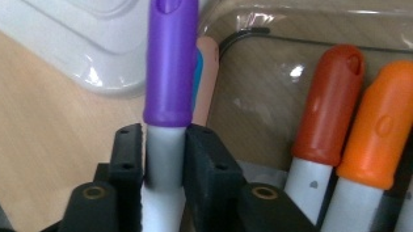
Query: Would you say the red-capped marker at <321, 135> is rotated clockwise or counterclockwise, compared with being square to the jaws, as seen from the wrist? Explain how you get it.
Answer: Ends: upper <346, 45>; lower <298, 219>
Axis, lower to upper (right, down, forward): [0.22, -0.97, 0.04]
Fingers: [-0.24, -0.23, 0.94]
Result: CW
